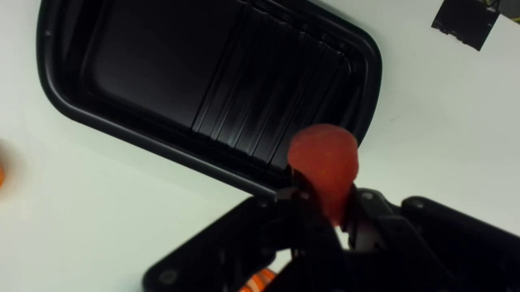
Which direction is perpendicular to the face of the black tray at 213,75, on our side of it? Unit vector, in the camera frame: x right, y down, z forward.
[0.03, 0.23, -0.97]
